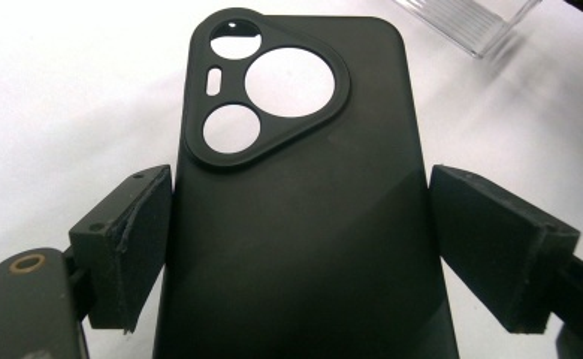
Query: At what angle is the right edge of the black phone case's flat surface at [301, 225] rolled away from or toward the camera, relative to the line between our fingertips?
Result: Toward by 2°
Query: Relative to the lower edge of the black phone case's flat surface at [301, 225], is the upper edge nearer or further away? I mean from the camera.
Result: Further away
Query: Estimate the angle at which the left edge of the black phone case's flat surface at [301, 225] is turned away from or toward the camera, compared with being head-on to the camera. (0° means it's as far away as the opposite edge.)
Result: Toward by 4°
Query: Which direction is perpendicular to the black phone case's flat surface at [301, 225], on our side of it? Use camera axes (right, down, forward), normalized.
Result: (0.04, -0.31, -0.95)
